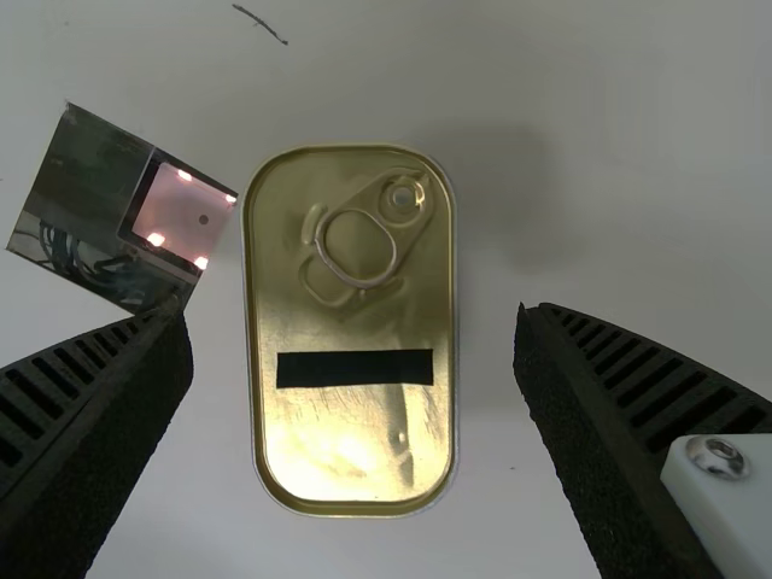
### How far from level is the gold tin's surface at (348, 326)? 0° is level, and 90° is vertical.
1 degree

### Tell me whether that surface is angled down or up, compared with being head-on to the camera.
down

